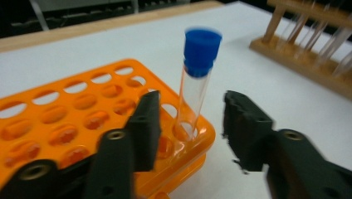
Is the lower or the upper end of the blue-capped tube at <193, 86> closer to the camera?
Upper.

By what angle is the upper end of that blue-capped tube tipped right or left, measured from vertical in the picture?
11 deg right.

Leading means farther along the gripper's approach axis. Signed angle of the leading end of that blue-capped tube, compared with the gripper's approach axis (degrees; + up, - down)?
-61

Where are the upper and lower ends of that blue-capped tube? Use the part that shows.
<204, 28> and <182, 140>

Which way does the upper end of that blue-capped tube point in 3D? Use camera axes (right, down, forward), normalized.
[0.08, -0.69, -0.72]

